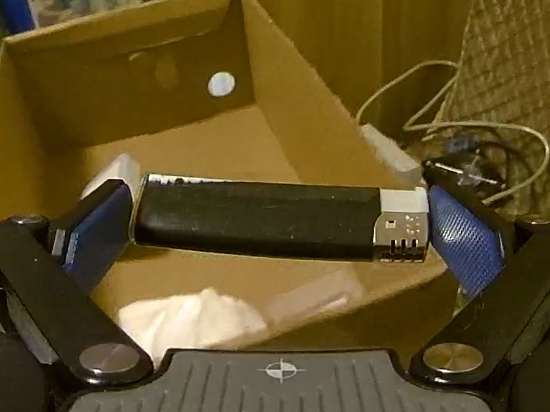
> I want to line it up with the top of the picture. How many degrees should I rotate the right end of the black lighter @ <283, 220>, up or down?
Turn it up by 4 degrees
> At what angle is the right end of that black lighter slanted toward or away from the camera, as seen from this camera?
Toward by 1 degree
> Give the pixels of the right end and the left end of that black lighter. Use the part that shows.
<432, 228> and <134, 205>
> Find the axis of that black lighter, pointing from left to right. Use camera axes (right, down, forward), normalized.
[1.00, 0.08, -0.02]
